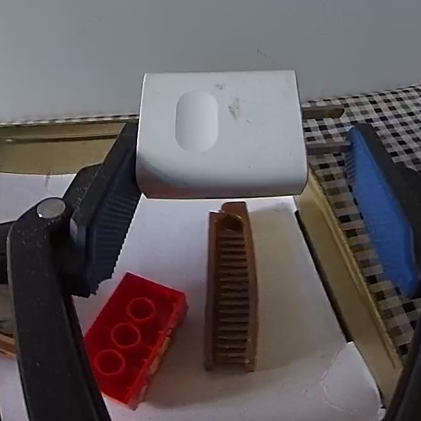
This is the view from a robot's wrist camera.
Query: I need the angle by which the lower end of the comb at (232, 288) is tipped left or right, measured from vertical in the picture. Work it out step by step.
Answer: Ends: lower (233, 372); upper (231, 203)
Result: right by 1 degree
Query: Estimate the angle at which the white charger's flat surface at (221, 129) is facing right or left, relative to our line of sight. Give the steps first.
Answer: Normal (right, down, forward): (-0.08, -0.21, -0.97)
Result: left by 3 degrees
